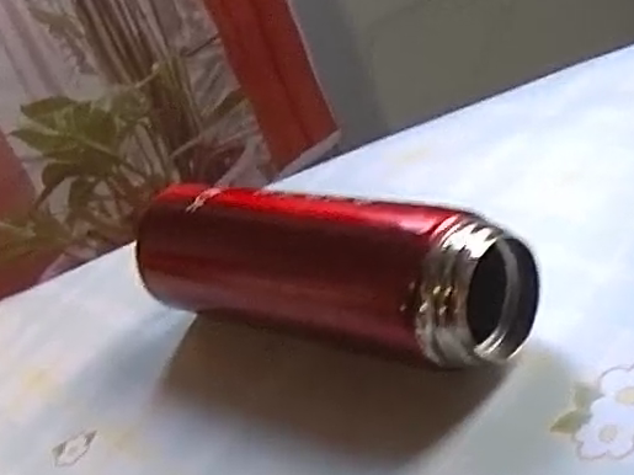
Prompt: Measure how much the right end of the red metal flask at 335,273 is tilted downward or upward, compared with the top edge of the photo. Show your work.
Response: Ends: right 535,310; left 137,238
Result: 10° down

